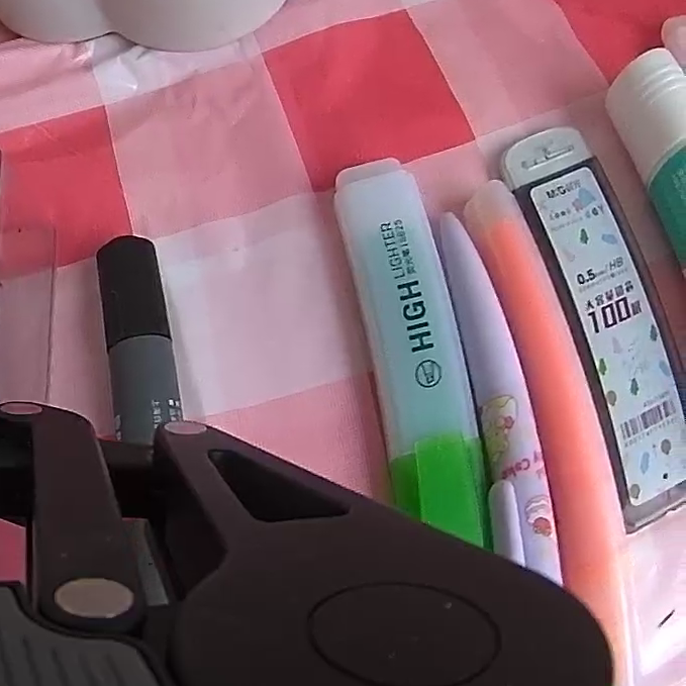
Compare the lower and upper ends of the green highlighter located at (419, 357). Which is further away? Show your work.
Ends: upper (364, 161); lower (451, 558)
Axis, lower to upper (right, down, forward): x=-0.22, y=-0.92, z=0.32
Result: upper
